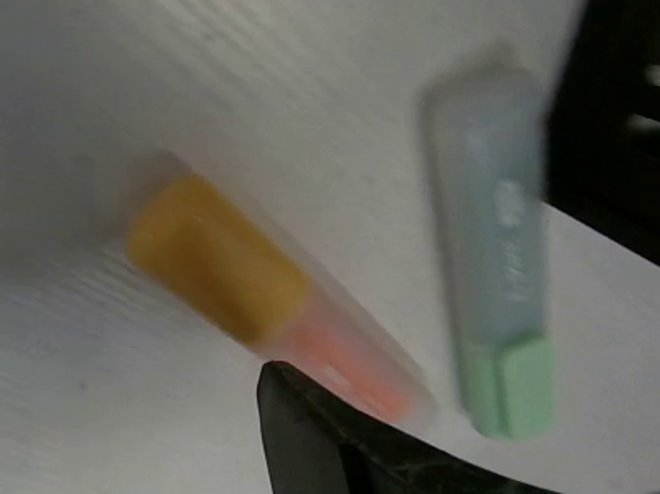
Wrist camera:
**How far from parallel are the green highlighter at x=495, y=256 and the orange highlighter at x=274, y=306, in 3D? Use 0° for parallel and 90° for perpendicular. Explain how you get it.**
Ends: upper x=478, y=71; lower x=511, y=439
Axis, lower to upper (right, down, forward): x=-0.21, y=-0.81, z=-0.55
Other ends: right x=418, y=414; left x=142, y=207
Other axis, left to right: x=0.52, y=0.50, z=0.70
Result: 27°

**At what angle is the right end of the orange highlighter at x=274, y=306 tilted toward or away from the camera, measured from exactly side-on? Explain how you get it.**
Ends: right x=418, y=414; left x=142, y=207
Axis, left to right (right, down, forward): x=0.52, y=0.50, z=0.70
Result: away by 48°

